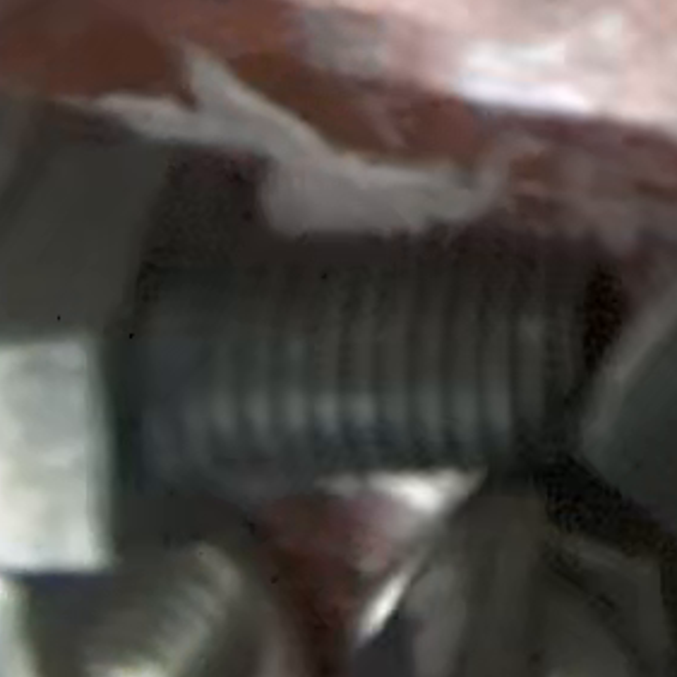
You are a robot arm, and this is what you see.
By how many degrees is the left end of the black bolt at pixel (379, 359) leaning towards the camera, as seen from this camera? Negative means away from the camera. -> -17
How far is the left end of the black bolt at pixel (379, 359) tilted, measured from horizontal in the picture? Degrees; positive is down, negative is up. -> 2
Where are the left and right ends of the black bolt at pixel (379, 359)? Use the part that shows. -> (131, 366) and (610, 352)
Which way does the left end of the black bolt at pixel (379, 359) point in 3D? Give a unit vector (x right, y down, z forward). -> x=-0.95, y=-0.03, z=0.31
